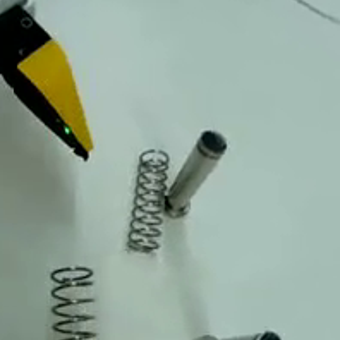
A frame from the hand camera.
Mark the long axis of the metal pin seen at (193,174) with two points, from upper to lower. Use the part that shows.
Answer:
(218,133) and (168,214)
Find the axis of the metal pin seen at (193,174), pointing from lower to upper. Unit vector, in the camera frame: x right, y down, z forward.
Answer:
[0.26, -0.51, -0.82]
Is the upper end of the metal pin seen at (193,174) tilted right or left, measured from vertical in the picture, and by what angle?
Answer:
Right by 32°
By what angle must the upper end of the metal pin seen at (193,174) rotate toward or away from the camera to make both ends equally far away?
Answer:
Turn it away from the camera by 56°
